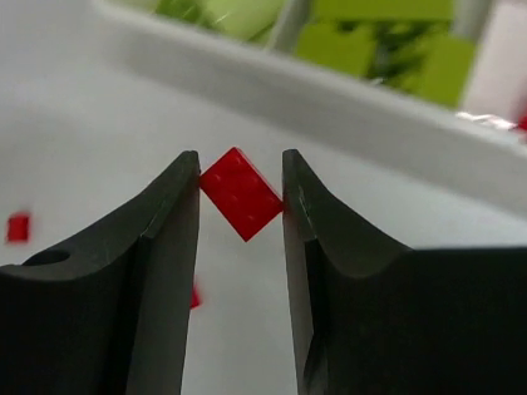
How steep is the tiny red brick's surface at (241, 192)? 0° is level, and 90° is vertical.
7°.
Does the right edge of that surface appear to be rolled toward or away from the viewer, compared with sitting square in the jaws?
Toward the viewer.
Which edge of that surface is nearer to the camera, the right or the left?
The right edge.
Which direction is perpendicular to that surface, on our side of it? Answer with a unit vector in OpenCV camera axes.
(-0.16, -0.04, -0.99)
